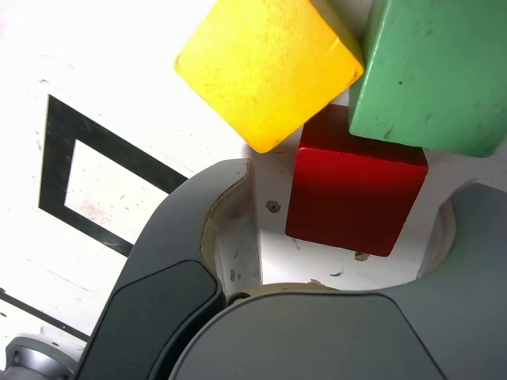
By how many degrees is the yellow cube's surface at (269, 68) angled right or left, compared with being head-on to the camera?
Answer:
Left by 11°.
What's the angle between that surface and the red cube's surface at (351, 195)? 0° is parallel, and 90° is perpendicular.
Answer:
2°.
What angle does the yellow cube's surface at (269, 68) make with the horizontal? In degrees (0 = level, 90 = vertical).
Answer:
2°.
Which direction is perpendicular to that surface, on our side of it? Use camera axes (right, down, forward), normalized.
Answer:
x=-0.23, y=0.54, z=-0.81
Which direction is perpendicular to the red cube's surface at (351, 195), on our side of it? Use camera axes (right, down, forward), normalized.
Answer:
x=-0.25, y=0.51, z=-0.82
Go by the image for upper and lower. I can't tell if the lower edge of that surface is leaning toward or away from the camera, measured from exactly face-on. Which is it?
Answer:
Away.
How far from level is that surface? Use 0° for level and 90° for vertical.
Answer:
3°.
